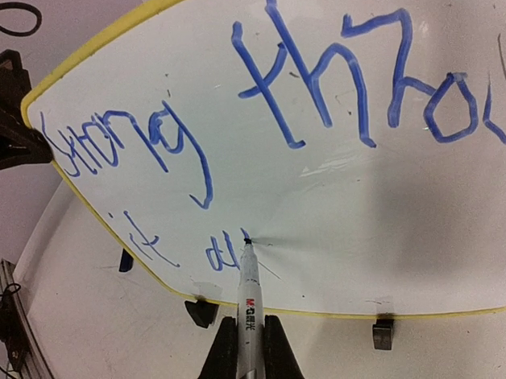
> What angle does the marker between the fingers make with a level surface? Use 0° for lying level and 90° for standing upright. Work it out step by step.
Ends: lower (251, 378); upper (248, 238)
Axis, upper to lower (right, down, forward): [0.03, 0.43, -0.90]
Up: [-0.40, -0.49, -0.77]
Result: 28 degrees.
